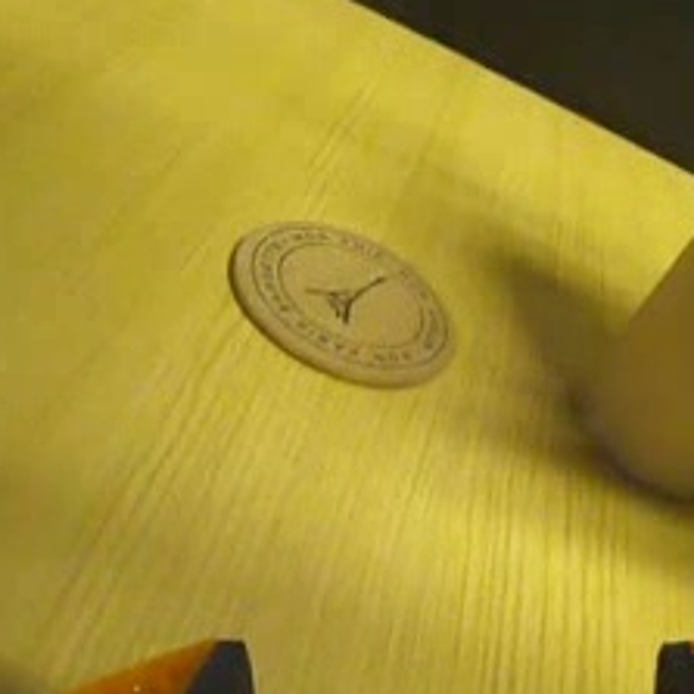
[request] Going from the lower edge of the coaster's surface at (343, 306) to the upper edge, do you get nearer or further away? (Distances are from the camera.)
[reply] Further away
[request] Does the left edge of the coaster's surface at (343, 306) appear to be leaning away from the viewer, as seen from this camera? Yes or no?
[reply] No
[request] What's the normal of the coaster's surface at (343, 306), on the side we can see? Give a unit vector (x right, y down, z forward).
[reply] [0.42, -0.67, -0.61]
